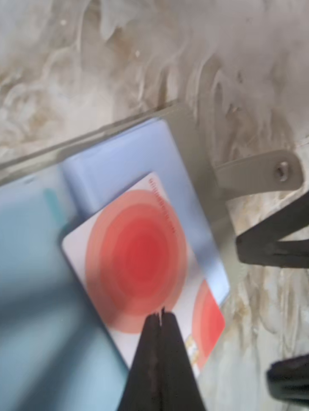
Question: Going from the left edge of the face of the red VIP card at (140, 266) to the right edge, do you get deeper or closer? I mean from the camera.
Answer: Deeper

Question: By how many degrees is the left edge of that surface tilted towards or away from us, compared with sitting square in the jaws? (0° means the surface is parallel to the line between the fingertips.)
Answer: 39° towards us

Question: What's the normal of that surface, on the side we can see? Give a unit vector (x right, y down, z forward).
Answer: [0.62, -0.07, -0.78]

